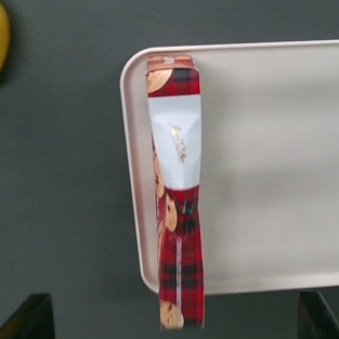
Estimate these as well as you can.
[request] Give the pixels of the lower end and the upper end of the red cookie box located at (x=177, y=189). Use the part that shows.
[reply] (x=182, y=328) and (x=172, y=56)
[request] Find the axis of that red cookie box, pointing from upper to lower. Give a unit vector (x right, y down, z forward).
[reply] x=0.04, y=0.96, z=0.27
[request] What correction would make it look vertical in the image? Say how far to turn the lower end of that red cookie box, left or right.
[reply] turn it left by 2°
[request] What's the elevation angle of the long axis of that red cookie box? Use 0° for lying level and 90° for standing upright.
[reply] 4°
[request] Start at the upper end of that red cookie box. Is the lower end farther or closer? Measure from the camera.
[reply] farther
